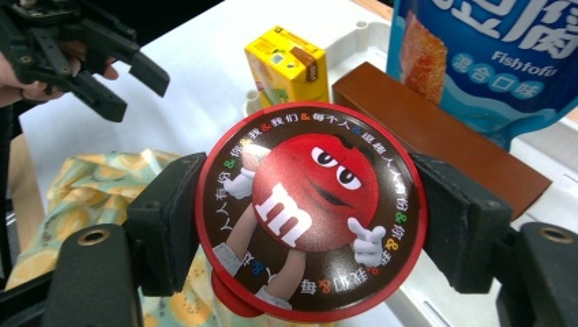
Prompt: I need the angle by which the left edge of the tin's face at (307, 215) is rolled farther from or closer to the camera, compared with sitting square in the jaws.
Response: closer by 1 deg

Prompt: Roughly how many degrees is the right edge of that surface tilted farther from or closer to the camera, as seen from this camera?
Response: farther by 5 deg

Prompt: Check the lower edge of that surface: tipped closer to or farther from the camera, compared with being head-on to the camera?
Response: closer

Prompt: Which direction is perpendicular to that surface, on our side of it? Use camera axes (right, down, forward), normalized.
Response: [0.03, -0.39, -0.92]

